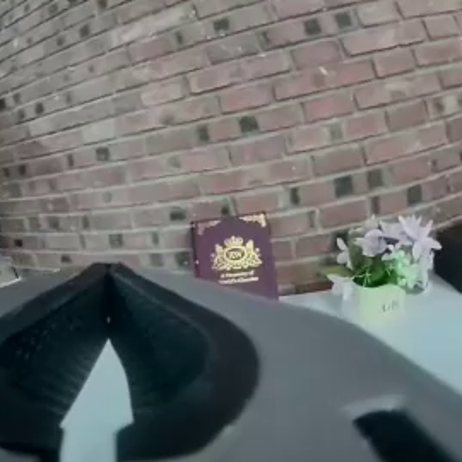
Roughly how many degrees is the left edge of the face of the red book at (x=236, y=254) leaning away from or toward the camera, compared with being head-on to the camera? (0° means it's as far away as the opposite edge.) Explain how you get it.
Normal (right, down, forward): (0.02, -0.10, -1.00)
Result: 2 degrees toward.
